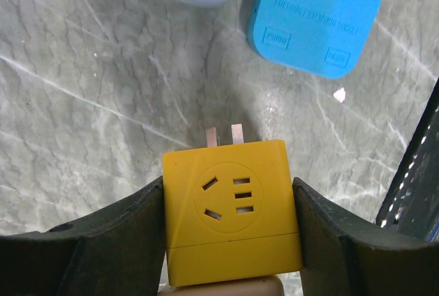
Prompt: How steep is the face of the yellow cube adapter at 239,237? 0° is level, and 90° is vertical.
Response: 40 deg

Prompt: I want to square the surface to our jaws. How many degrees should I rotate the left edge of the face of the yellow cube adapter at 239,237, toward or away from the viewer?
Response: 0 deg

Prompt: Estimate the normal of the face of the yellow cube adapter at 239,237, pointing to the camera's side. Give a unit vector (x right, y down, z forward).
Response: (-0.09, -0.25, -0.96)

